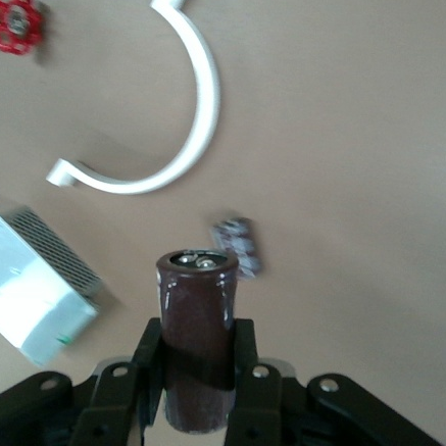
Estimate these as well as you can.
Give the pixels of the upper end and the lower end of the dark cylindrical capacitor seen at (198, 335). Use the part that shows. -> (193, 250) and (203, 433)
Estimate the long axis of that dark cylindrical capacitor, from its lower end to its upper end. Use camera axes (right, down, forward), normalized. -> (-0.04, -0.98, -0.20)
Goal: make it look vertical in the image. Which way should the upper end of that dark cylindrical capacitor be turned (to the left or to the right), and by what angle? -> Turn it 3° right
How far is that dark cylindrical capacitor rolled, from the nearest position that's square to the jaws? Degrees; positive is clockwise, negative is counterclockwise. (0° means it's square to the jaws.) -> -1
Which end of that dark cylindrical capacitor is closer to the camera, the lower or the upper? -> Upper
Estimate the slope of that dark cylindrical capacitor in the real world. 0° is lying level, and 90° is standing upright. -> 5°
